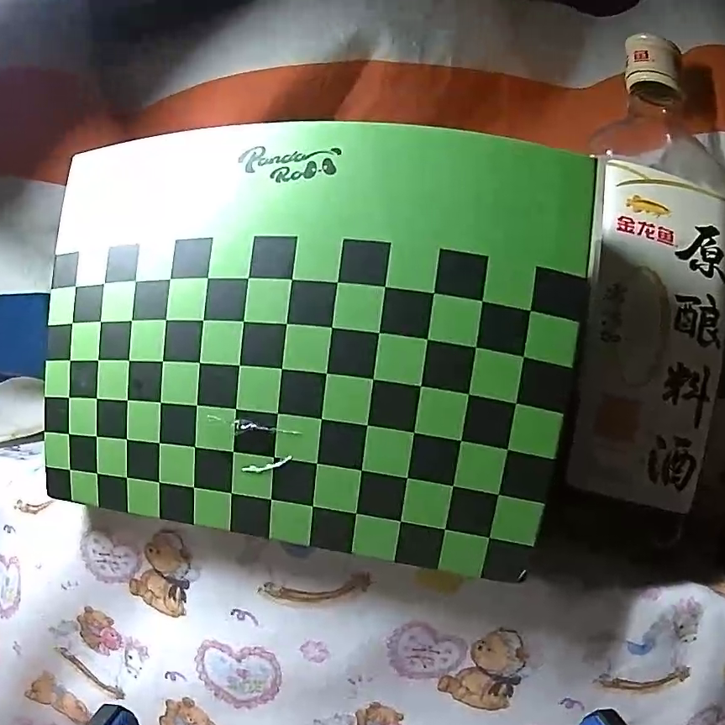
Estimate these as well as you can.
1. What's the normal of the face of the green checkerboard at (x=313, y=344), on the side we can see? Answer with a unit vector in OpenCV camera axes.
[-0.16, 0.00, -0.99]
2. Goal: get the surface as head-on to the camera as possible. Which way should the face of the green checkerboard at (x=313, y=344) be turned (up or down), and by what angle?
Turn it 2 deg down.
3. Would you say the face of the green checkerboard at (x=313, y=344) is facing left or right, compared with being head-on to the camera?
Left.
